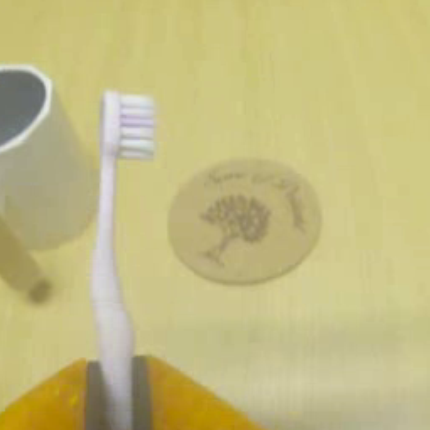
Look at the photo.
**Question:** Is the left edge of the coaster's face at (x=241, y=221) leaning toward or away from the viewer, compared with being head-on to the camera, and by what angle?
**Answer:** 2° away from the viewer

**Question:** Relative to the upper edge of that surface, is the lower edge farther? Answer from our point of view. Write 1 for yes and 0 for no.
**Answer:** 0

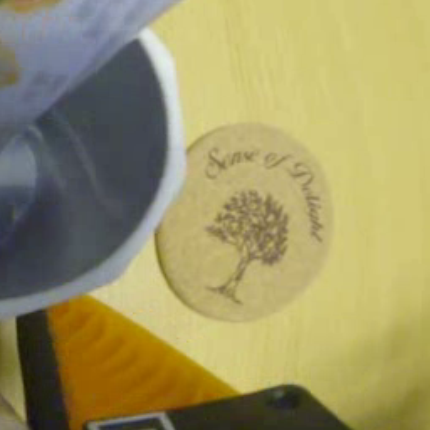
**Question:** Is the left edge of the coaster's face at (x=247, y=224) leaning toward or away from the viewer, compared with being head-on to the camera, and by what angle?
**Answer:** 35° toward the viewer

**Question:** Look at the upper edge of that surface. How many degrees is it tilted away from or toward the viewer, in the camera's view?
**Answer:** 1° toward the viewer

